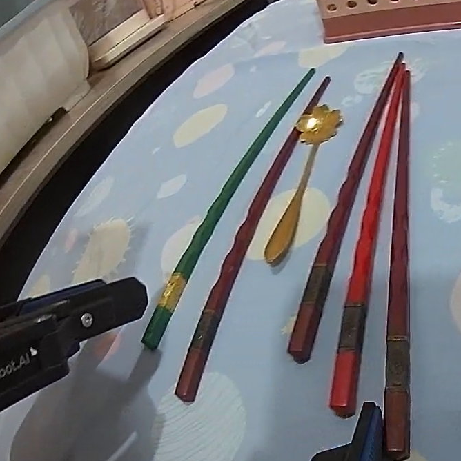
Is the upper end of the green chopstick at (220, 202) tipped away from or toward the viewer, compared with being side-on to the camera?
Away from the viewer
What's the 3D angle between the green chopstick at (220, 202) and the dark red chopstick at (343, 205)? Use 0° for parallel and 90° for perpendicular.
3 degrees
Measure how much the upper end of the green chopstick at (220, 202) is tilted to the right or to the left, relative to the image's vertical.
31 degrees to the right
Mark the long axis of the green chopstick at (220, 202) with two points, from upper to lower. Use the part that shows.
(313, 69) and (147, 348)
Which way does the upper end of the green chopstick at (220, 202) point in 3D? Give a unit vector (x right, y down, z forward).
x=0.40, y=-0.75, z=0.53
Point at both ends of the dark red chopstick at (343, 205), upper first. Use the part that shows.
(401, 53) and (296, 361)
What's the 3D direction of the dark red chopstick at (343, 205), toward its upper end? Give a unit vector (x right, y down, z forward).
x=0.37, y=-0.74, z=0.57
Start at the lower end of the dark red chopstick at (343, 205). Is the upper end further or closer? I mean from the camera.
Further
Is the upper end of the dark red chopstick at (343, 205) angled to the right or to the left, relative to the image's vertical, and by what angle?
19 degrees to the right
